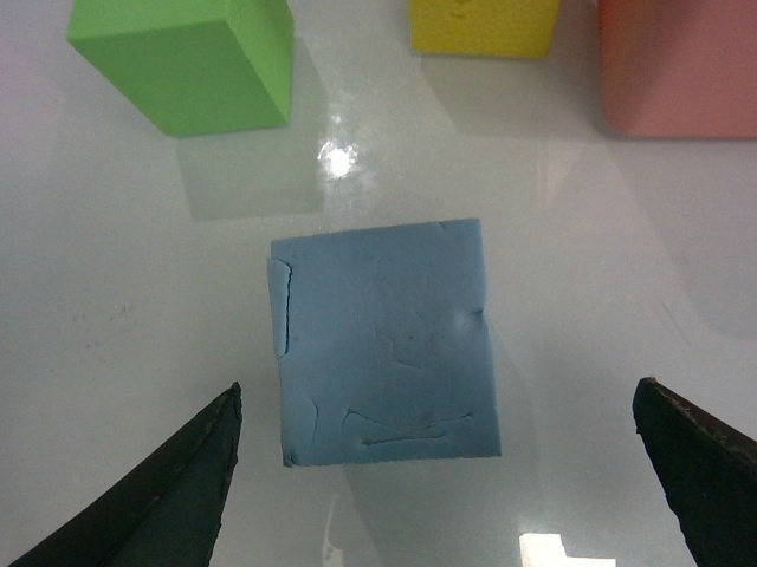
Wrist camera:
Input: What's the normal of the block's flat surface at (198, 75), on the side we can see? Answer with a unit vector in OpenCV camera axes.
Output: [0.03, 0.97, -0.25]
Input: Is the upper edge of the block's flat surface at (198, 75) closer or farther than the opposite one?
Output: closer
